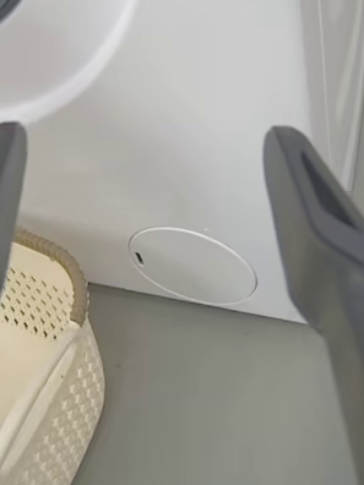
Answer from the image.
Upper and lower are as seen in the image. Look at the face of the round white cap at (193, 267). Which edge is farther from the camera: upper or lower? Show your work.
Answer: Normal (right, down, forward): (-0.28, 0.82, -0.50)
Result: the lower edge
